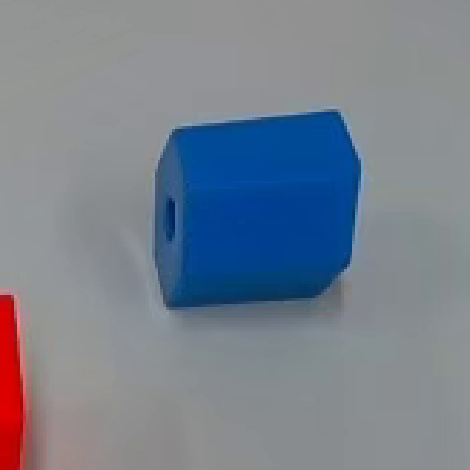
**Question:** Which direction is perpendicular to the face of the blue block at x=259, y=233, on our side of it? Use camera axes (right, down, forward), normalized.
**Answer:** (0.21, 0.47, -0.86)

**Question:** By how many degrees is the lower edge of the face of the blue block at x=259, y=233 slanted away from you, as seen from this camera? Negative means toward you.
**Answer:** 29

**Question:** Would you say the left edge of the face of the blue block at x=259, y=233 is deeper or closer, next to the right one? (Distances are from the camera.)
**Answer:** closer

